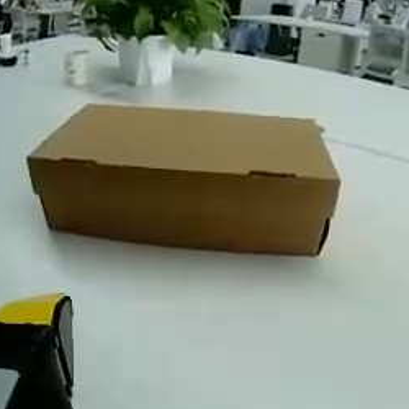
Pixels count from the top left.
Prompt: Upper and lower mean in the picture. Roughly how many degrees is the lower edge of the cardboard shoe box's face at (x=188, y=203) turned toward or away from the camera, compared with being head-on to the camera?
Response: away by 37 degrees

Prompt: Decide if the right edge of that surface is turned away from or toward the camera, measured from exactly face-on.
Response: toward

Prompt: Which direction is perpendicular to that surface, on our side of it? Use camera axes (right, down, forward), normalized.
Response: [-0.11, 0.59, -0.80]

